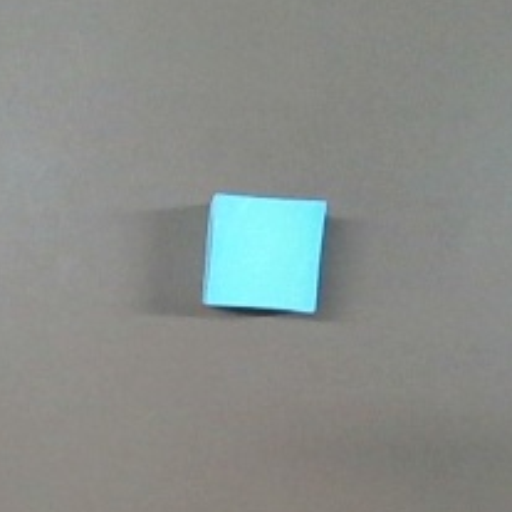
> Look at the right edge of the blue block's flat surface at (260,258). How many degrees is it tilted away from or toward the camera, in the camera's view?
away by 5°
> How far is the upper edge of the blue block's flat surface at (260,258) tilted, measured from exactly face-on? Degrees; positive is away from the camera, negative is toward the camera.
2
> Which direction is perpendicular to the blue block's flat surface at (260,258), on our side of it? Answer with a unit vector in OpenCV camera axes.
(0.09, -0.04, -1.00)
